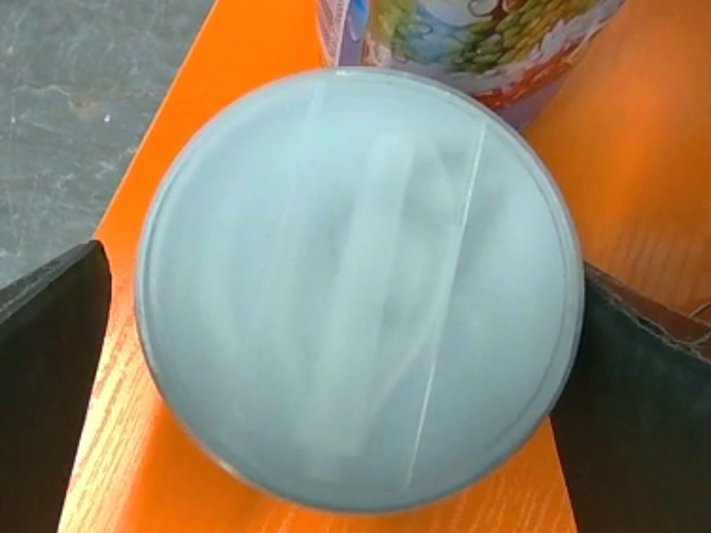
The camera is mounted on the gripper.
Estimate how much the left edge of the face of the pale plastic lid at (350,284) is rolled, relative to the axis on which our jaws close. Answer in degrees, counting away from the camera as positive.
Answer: 1
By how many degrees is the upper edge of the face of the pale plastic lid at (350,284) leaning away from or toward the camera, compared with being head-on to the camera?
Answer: away by 6°
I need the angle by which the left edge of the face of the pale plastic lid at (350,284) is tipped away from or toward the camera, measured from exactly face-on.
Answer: toward by 2°
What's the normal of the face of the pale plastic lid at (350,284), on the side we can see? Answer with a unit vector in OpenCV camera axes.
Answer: x=0.03, y=-0.13, z=-0.99
